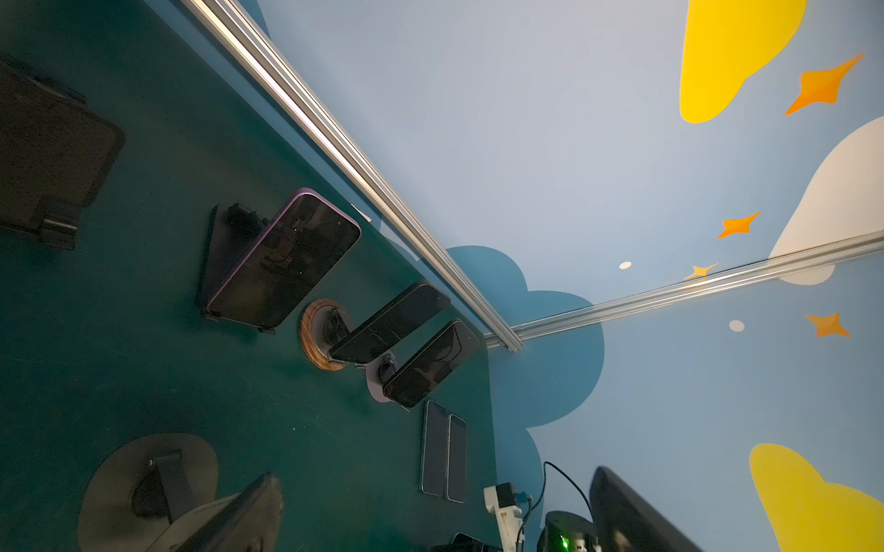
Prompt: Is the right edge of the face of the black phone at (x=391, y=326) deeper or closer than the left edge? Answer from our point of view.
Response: Deeper.

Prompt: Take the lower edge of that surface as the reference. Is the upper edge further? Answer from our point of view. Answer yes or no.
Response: No.

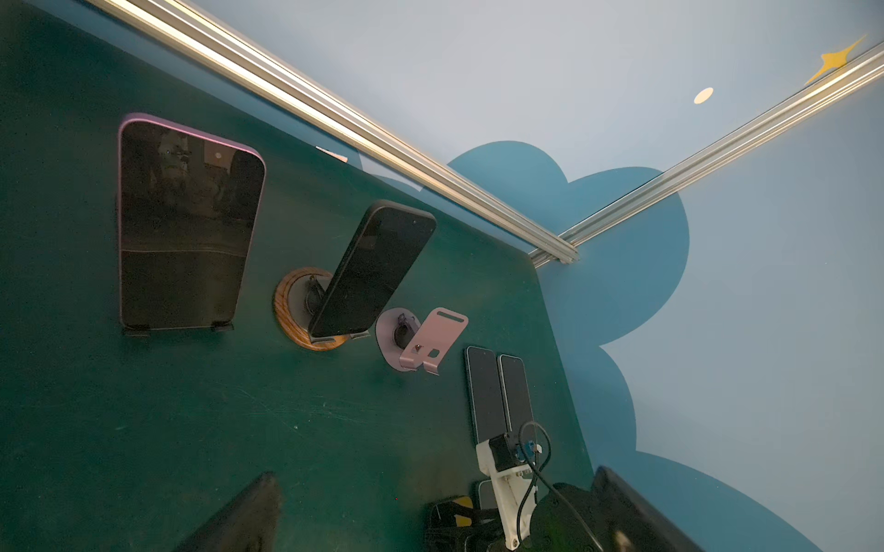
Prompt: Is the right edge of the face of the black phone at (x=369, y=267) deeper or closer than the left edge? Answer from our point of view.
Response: Deeper.

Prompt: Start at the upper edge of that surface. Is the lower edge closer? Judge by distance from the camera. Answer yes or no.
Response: No.

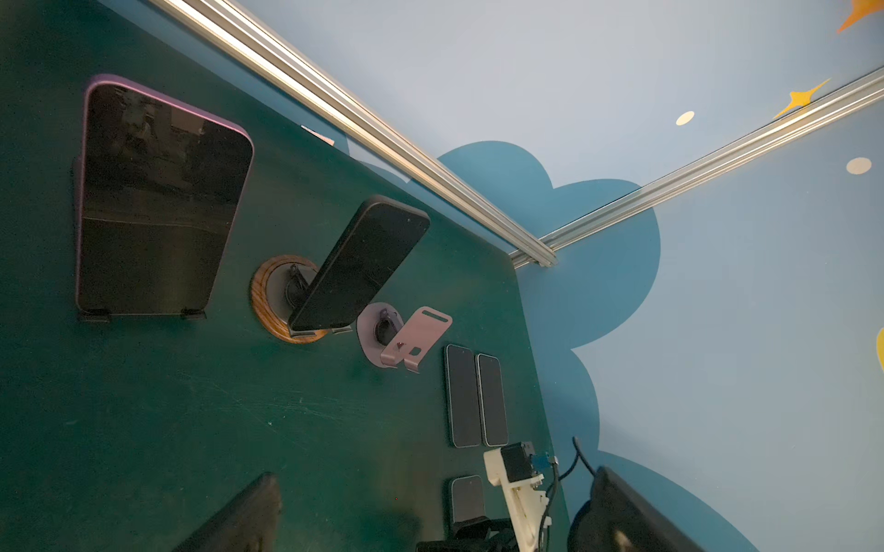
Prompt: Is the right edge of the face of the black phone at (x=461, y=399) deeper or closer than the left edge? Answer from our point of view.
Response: Deeper.

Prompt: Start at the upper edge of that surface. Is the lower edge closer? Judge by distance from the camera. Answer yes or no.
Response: Yes.

